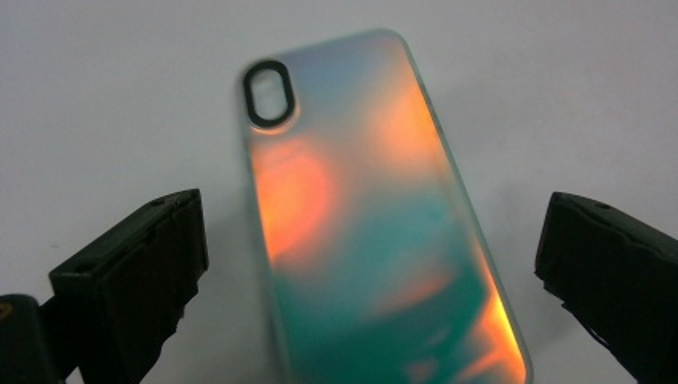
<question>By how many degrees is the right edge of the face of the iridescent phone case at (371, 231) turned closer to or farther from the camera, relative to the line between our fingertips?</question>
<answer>closer by 4°</answer>
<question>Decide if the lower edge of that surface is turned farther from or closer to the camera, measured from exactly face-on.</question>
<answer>closer</answer>
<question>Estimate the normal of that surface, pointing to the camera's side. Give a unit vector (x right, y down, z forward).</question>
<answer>(-0.06, -0.33, -0.94)</answer>
